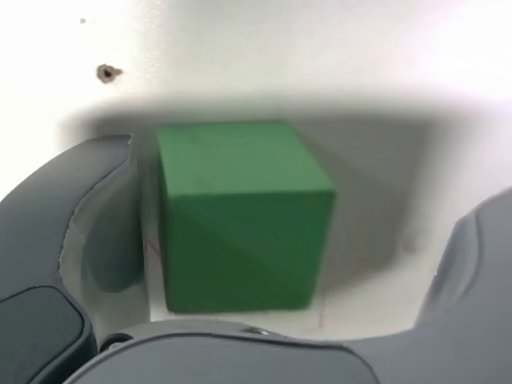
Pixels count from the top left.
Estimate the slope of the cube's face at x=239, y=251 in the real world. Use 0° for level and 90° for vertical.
3°
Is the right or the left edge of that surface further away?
right
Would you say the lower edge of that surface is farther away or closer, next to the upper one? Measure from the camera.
farther away
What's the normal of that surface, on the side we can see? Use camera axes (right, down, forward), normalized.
x=0.24, y=0.48, z=-0.84
